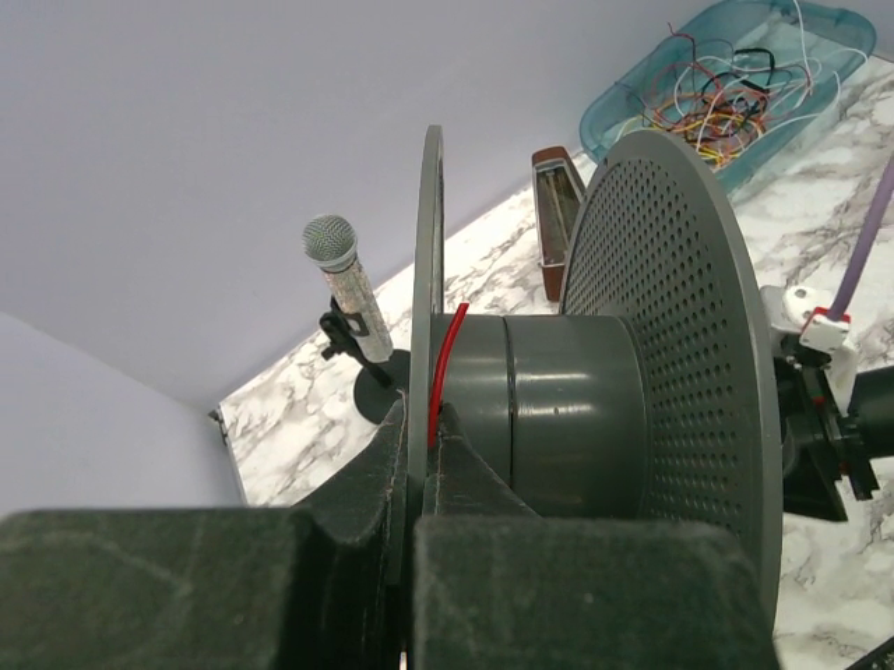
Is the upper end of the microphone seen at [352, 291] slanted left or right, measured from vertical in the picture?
left
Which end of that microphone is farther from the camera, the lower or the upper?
lower
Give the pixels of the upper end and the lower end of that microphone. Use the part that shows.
[318, 216] and [384, 362]
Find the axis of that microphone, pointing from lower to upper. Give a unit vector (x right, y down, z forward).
x=-0.12, y=-0.53, z=-0.84
